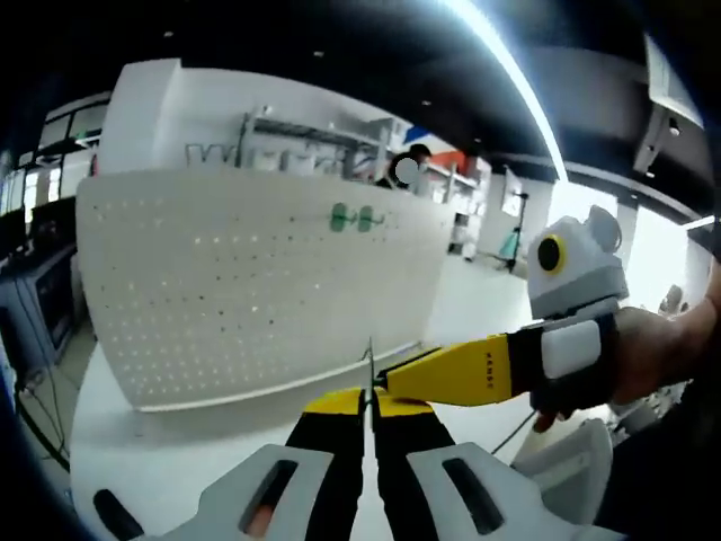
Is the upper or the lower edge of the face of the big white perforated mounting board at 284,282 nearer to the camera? The upper edge
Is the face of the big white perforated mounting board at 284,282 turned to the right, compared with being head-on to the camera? Yes
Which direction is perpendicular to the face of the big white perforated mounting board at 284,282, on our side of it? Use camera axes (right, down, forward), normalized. [0.59, 0.32, -0.74]
